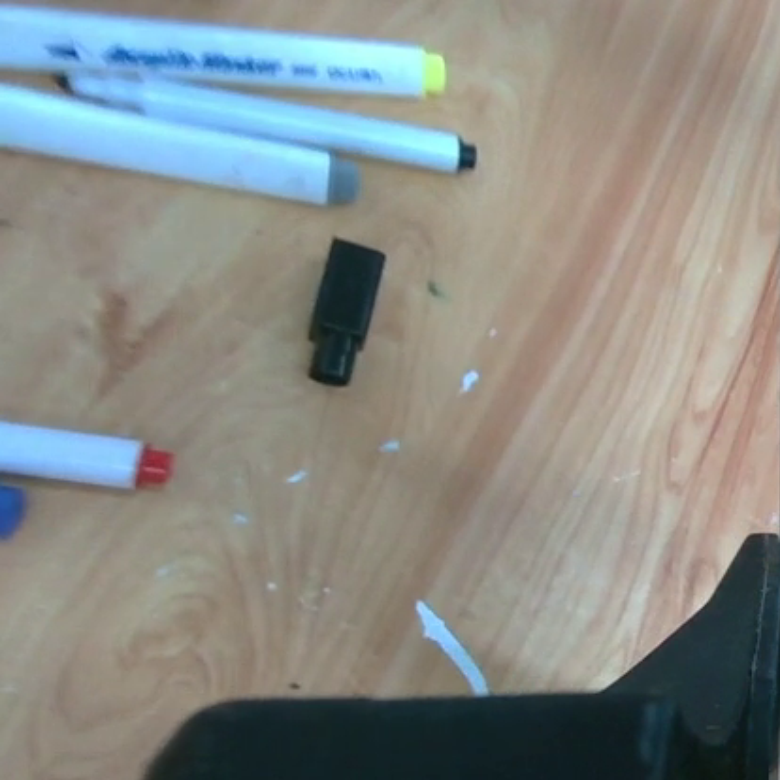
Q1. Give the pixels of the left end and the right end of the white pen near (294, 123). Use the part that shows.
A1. (61, 78) and (476, 157)

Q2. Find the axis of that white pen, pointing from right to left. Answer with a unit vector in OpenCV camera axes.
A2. [-0.99, -0.02, -0.13]

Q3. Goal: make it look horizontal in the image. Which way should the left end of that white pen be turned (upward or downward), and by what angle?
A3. turn it down by 11°

